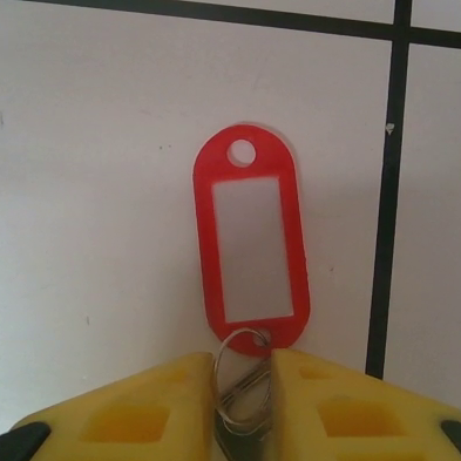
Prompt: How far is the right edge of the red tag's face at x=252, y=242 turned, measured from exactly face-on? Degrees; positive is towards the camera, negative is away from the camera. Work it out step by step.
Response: Normal (right, down, forward): (0.00, -0.02, -1.00)
Result: -3

